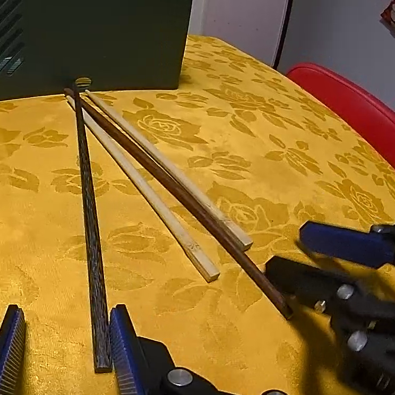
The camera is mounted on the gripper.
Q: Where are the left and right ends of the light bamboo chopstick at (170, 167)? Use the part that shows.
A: (85, 92) and (248, 249)
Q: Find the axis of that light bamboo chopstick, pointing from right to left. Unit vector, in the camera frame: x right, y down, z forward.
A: x=-0.61, y=-0.62, z=0.49
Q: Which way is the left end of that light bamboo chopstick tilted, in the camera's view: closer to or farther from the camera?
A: farther
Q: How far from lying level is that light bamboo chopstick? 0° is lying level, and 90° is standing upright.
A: 0°
